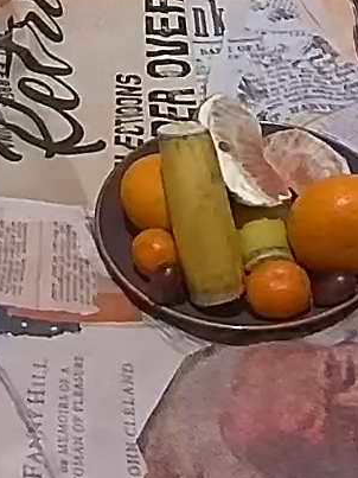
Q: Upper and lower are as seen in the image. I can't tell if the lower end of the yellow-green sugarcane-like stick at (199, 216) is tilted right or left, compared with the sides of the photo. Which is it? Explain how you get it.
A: Ends: lower (220, 308); upper (181, 122)
Result: Right.
